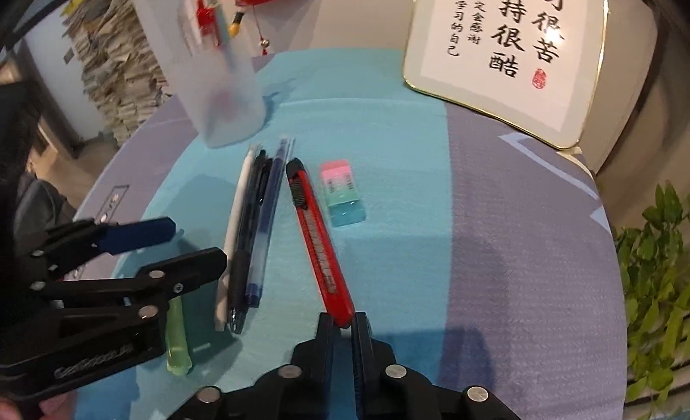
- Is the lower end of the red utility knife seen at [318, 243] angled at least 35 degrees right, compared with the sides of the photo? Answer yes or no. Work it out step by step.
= Ends: lower [346, 327]; upper [292, 159]
Result: no
